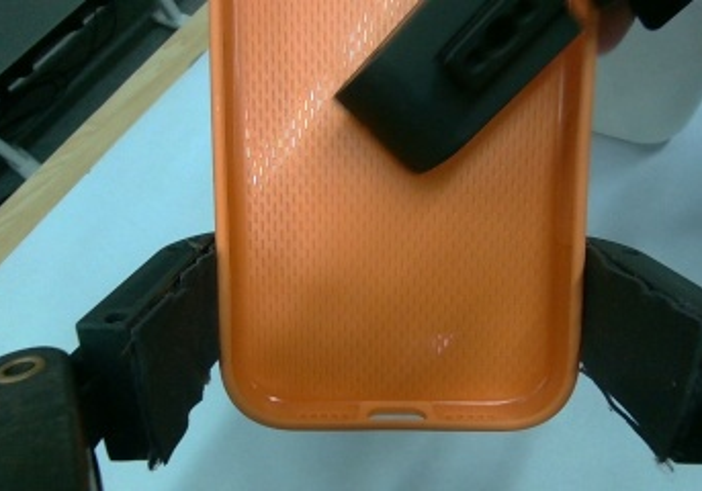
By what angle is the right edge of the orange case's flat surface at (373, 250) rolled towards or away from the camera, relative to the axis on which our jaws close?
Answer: 1 degree towards
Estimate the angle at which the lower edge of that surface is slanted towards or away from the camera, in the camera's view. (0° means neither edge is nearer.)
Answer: 2 degrees towards
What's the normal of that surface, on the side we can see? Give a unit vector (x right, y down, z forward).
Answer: (-0.03, -0.04, -1.00)
